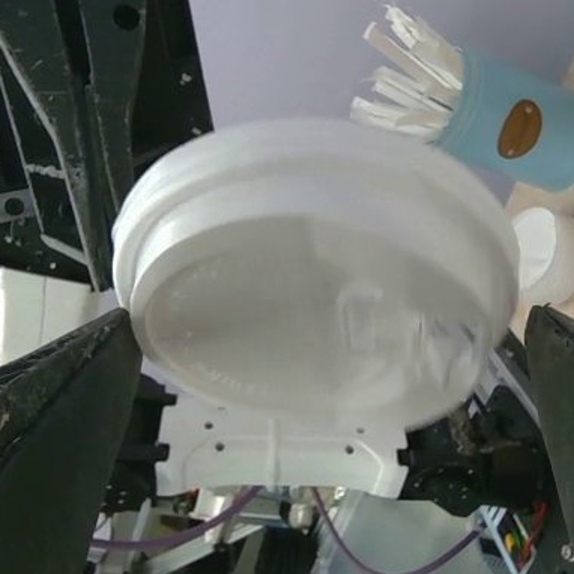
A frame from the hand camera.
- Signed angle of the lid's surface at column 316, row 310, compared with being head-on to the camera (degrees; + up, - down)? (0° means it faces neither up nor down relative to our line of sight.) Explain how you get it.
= Normal (right, down, forward): [-0.18, 0.67, -0.72]
Result: -44
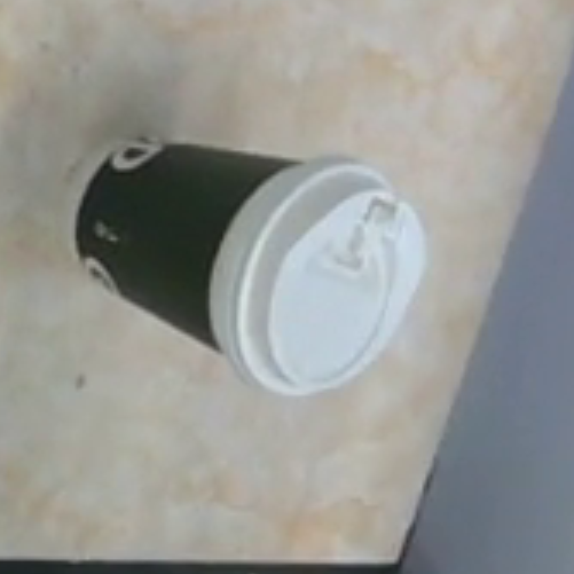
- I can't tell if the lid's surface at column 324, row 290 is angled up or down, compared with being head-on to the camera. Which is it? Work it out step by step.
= Normal (right, down, forward): [0.71, 0.36, -0.60]
Result: down
